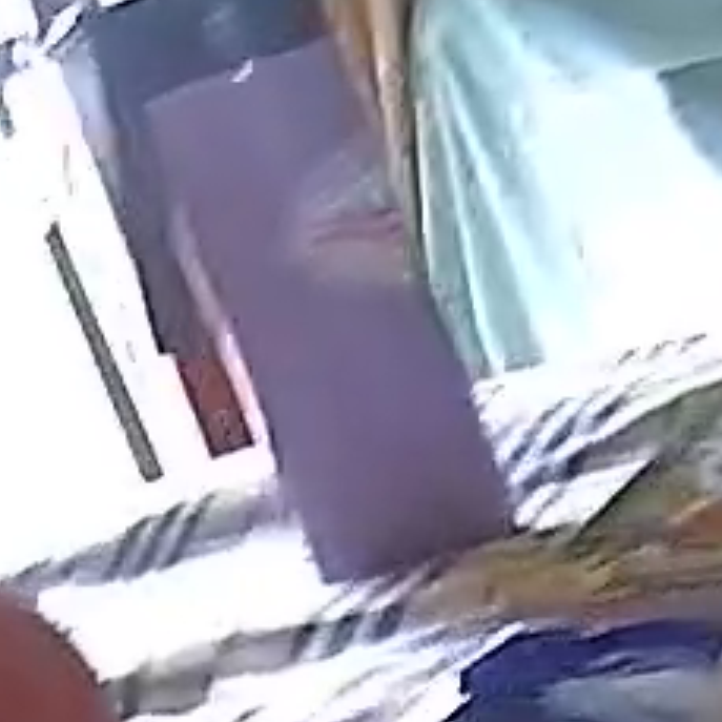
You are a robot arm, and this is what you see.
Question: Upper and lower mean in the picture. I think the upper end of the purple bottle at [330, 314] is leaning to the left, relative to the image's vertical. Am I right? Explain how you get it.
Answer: Ends: upper [235, 69]; lower [422, 565]
Result: yes

